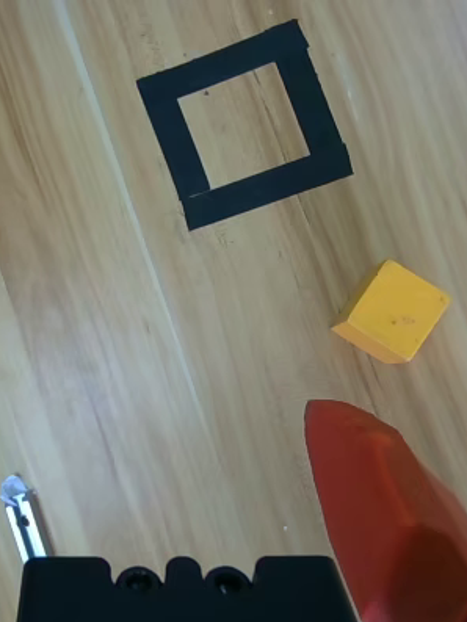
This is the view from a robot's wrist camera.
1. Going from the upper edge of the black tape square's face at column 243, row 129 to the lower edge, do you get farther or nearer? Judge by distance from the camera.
Nearer
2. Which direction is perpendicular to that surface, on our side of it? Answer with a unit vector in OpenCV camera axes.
x=0.06, y=-0.15, z=-0.99
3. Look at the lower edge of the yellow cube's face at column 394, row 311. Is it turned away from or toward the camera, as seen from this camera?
Toward
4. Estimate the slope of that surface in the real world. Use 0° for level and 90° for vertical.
0°
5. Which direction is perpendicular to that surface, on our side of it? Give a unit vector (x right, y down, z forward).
x=0.06, y=-0.16, z=-0.99
